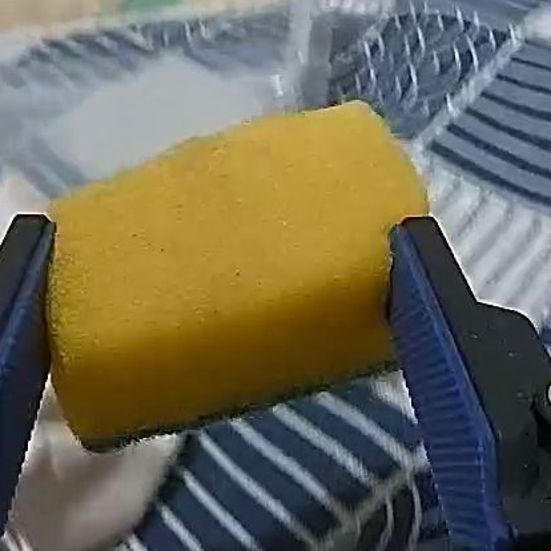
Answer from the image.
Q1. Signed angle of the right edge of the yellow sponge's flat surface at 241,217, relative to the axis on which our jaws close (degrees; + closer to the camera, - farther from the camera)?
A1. 4

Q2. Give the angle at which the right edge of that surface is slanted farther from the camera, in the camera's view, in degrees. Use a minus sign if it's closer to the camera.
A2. -4

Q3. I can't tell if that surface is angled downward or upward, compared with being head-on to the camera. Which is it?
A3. Up

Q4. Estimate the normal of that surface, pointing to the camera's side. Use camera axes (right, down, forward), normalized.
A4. (-0.02, -0.61, -0.79)

